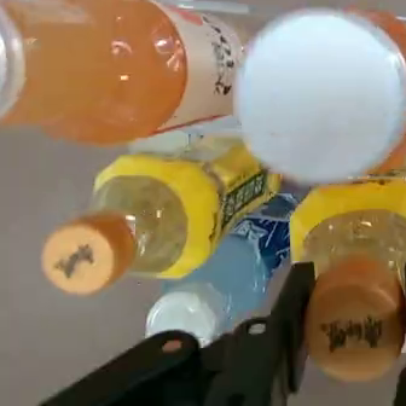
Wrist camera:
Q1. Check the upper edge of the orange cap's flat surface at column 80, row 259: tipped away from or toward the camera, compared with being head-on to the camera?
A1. toward the camera

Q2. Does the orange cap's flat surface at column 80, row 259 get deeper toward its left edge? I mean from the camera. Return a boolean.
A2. true

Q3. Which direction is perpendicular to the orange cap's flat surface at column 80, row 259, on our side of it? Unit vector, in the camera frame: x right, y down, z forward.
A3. (-0.35, 0.25, -0.90)

